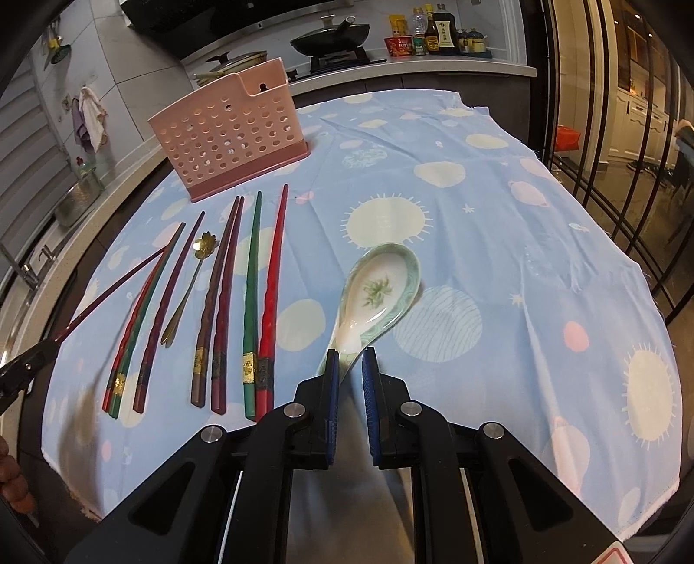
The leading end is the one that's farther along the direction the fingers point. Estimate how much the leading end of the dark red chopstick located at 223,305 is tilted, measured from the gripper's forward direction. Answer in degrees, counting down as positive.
-34

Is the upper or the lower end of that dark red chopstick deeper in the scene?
upper

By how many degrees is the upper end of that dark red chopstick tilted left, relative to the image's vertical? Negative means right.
-6

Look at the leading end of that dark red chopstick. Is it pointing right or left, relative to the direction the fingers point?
left

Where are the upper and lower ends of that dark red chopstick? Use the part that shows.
242,196 and 218,414

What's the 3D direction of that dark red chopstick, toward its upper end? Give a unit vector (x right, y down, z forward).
[-0.20, -0.72, 0.67]

